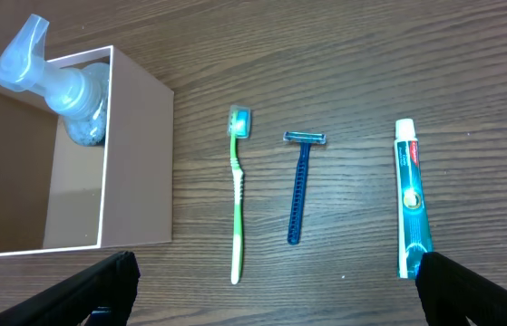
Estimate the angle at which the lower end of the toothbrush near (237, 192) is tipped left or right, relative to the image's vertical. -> 1 degree right.
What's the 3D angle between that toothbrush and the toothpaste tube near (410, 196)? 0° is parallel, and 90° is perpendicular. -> 4 degrees.
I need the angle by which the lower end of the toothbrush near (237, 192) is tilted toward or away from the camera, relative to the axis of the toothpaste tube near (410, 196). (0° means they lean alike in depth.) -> 4 degrees toward.
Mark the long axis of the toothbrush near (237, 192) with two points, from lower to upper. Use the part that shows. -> (238, 284) and (236, 105)
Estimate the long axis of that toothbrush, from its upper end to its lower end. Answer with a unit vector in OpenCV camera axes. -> (0.03, 0.98, -0.22)
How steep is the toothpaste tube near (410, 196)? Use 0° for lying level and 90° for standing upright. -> 5 degrees.
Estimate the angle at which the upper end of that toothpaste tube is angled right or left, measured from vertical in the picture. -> 6 degrees left.
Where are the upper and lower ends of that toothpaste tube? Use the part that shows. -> (402, 119) and (418, 279)
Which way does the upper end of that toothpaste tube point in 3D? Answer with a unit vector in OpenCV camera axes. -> (-0.03, -0.99, 0.14)
